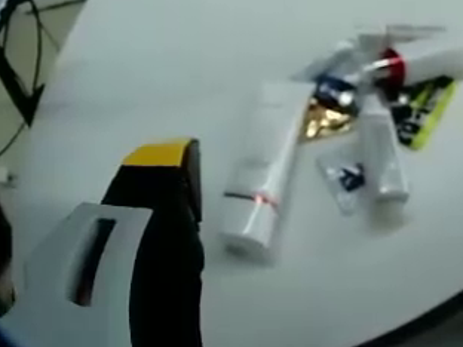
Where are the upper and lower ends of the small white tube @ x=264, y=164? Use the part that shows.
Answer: x=290, y=75 and x=241, y=251
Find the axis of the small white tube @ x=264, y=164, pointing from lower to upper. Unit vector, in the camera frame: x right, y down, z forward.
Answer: x=0.30, y=-0.79, z=0.53
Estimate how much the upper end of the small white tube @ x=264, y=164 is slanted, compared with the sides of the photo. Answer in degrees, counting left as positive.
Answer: -16
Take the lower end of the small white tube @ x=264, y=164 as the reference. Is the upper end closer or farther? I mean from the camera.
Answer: Farther
